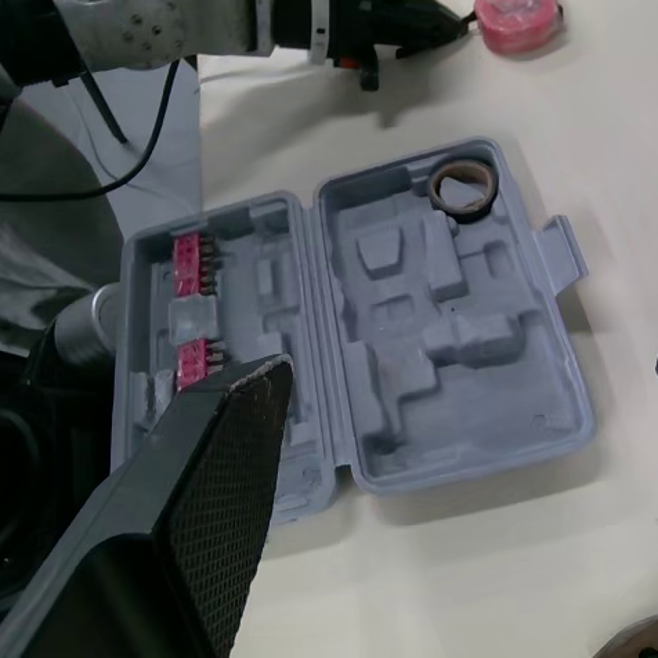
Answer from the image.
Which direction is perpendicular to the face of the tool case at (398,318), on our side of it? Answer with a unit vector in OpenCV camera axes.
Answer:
x=-0.30, y=-0.40, z=-0.87
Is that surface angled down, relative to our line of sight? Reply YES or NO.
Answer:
NO
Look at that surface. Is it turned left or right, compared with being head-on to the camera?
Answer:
Left.
